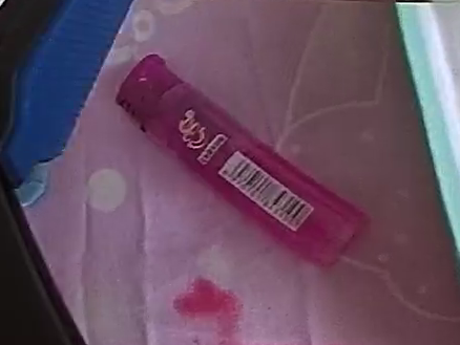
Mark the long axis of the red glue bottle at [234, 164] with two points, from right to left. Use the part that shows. [346, 248] and [130, 70]
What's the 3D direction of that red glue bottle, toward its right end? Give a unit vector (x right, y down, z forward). [0.70, 0.63, -0.34]
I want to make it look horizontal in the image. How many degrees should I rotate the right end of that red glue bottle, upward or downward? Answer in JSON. {"turn": "up", "degrees": 39}
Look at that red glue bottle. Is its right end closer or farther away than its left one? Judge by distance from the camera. closer
